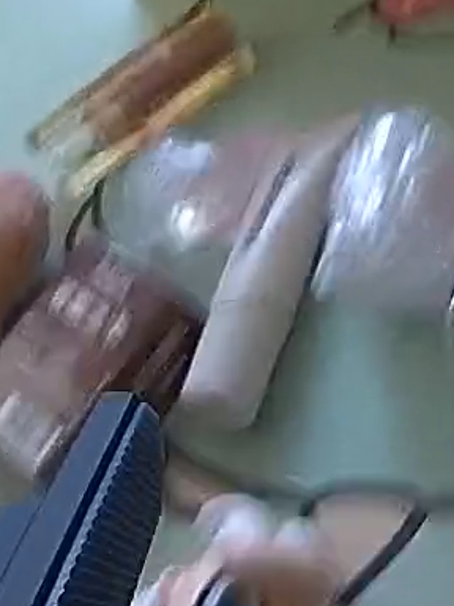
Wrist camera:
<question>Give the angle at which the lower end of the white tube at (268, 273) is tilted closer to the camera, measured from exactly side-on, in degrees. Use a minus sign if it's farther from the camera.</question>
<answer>30</answer>
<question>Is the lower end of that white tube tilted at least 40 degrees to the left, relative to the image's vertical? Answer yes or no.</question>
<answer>No</answer>
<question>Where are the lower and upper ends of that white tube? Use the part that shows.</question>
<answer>(210, 425) and (328, 121)</answer>
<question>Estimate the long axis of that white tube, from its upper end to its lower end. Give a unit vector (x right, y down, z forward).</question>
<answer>(-0.34, 0.83, -0.45)</answer>
